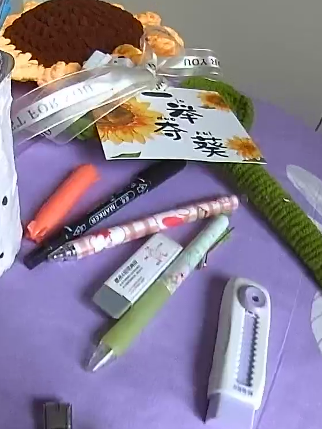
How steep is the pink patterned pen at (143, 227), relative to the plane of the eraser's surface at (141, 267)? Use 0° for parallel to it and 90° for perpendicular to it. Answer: 2°.
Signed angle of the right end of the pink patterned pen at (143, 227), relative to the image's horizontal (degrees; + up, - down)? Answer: 17
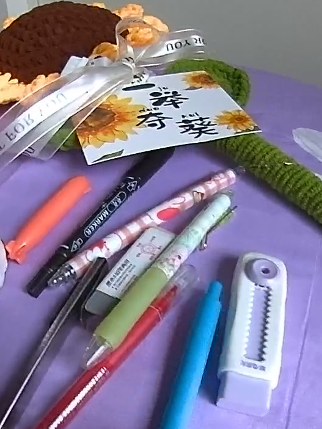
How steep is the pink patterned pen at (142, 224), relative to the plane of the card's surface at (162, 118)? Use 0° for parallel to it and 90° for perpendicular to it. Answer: 6°.
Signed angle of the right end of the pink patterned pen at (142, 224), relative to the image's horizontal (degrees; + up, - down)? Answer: 30
